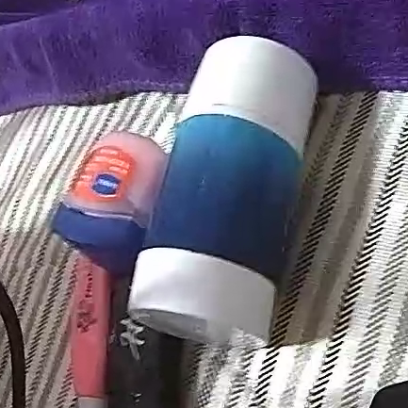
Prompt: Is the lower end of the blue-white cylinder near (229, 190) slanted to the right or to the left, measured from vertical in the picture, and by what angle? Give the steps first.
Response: Ends: lower (198, 342); upper (273, 41)
Result: to the left by 14 degrees

